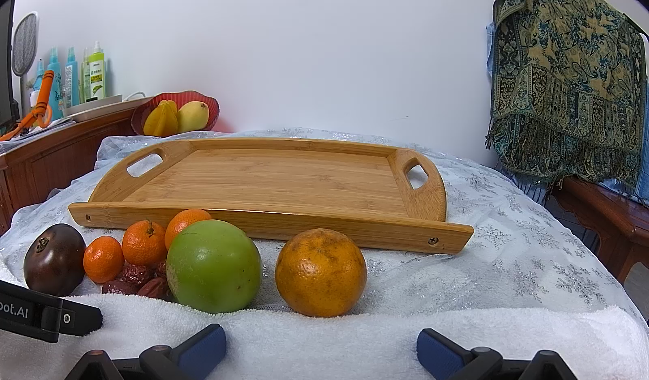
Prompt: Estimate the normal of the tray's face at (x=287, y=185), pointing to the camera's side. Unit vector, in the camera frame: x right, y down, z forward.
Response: x=0.05, y=-0.93, z=-0.37

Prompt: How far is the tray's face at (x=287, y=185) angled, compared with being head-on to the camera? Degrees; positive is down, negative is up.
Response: -69

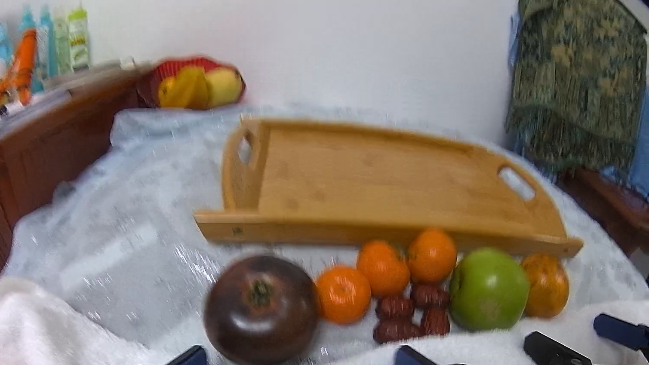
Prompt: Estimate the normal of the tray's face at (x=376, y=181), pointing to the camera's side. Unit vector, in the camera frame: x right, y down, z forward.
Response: x=0.10, y=-0.89, z=-0.45

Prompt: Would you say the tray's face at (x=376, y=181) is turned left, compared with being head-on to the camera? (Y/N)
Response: N

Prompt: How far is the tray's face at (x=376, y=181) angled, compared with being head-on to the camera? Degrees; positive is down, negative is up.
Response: -65

